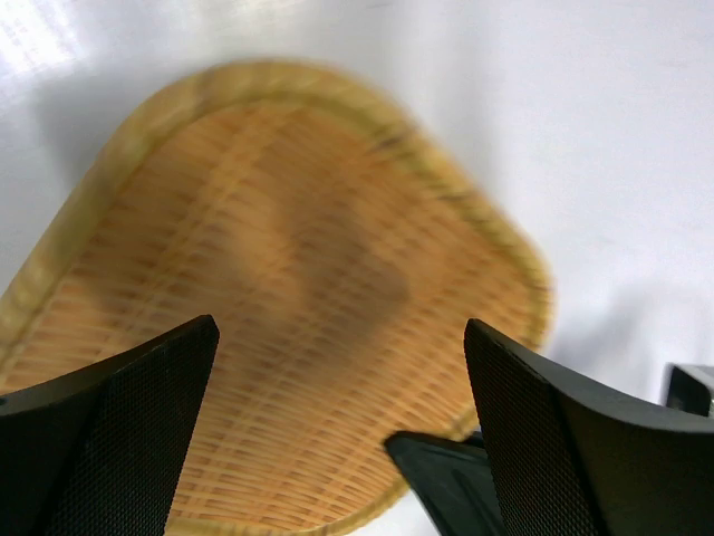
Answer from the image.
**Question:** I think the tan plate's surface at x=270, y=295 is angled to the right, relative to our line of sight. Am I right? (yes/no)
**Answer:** Yes

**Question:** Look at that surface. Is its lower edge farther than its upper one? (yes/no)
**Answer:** Yes

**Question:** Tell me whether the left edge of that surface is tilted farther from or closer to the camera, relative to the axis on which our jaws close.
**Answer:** Closer to the camera

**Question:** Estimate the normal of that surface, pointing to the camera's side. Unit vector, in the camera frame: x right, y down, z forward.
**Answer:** [0.37, 0.46, -0.80]

